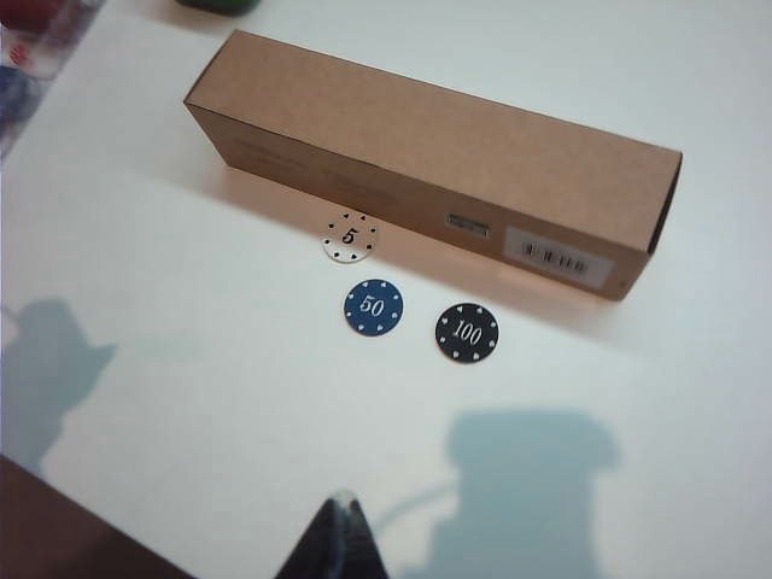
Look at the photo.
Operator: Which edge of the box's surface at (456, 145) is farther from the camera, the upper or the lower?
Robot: the upper edge
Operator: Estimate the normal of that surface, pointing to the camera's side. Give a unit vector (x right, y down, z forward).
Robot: (-0.15, -0.33, -0.93)
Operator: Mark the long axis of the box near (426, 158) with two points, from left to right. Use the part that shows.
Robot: (188, 81) and (661, 232)
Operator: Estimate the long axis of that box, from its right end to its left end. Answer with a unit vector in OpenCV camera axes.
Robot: (-0.89, -0.36, 0.28)
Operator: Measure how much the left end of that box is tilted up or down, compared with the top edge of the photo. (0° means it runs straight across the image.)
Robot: up by 18°
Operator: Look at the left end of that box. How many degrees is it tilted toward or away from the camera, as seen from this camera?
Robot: away from the camera by 20°
